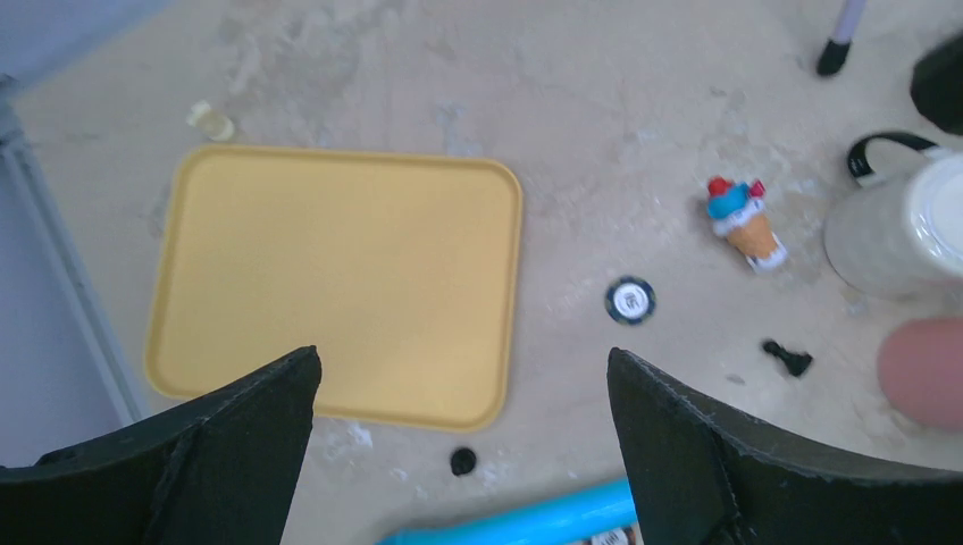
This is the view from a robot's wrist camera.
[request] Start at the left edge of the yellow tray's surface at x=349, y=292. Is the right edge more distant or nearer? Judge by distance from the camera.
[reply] nearer
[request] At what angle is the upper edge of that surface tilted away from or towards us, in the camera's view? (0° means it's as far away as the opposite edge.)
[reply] away from us by 6°
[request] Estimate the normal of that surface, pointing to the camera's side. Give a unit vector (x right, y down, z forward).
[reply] (-0.09, -0.14, -0.99)
